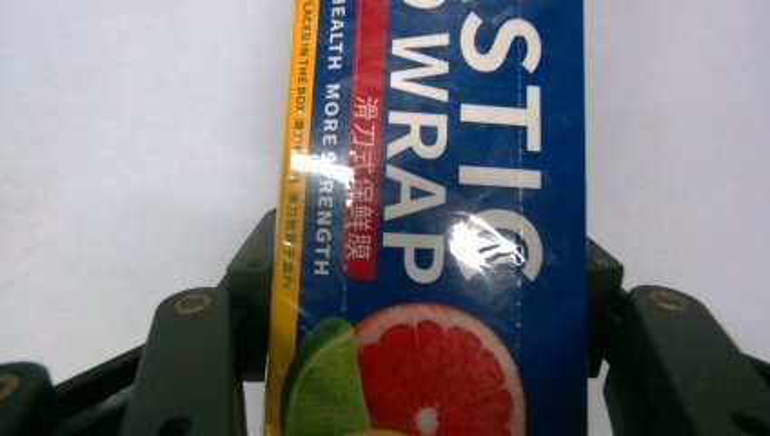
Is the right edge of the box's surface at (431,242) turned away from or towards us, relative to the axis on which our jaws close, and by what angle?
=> 1° towards us
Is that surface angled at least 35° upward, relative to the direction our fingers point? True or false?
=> False
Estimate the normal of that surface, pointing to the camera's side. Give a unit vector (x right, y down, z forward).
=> [-0.01, -0.12, -0.99]
